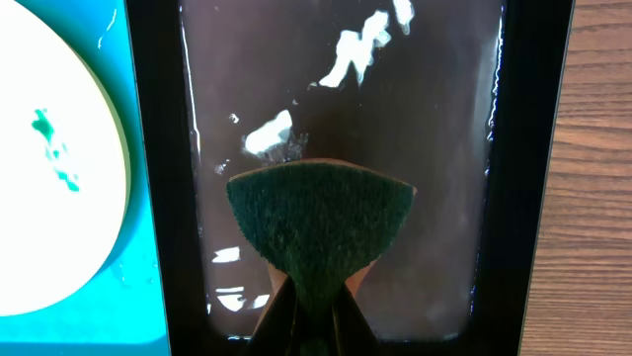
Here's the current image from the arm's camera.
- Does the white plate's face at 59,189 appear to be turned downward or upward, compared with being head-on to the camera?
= Down.
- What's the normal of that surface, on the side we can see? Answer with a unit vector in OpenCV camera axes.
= x=-0.02, y=0.24, z=-0.97
